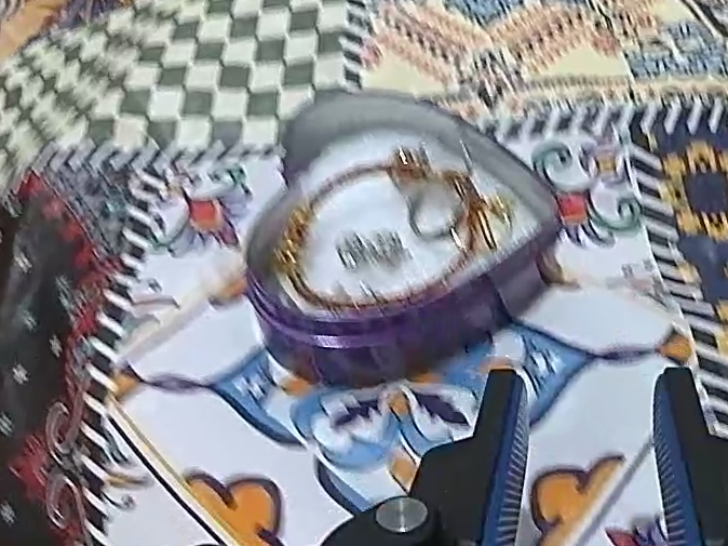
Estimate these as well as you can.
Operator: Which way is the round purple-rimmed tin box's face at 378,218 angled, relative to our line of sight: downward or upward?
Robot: Up.
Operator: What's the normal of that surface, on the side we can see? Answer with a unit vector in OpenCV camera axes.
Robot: (-0.02, -0.53, -0.84)
